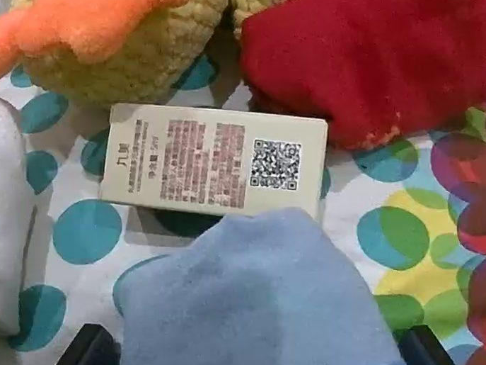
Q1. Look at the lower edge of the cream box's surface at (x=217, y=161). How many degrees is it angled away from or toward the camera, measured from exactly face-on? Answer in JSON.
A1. {"direction": "toward", "degrees": 8}

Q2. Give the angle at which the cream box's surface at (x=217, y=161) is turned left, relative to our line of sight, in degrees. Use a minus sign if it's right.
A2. 9

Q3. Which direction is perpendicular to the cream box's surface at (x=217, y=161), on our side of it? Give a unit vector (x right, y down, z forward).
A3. x=-0.09, y=-0.08, z=-0.99

